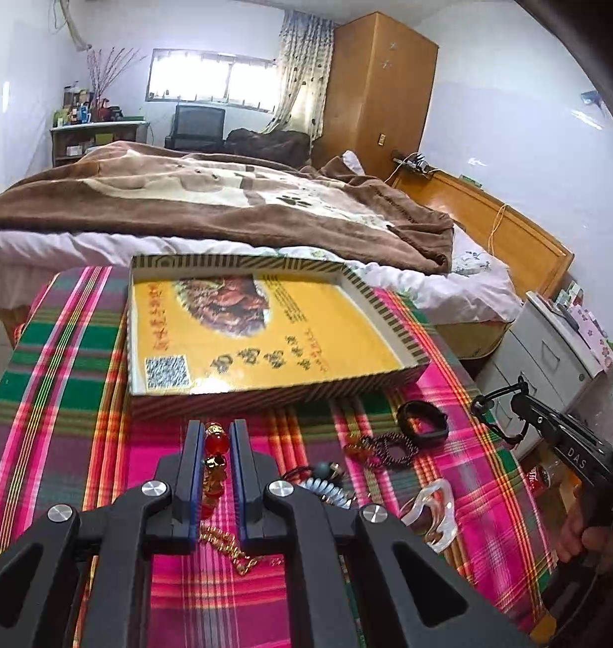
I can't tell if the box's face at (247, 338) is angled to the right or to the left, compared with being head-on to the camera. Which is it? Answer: Right.
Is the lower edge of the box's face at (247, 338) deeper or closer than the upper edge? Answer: Closer.
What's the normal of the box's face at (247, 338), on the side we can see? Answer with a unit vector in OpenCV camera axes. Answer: (0.31, -0.77, -0.55)
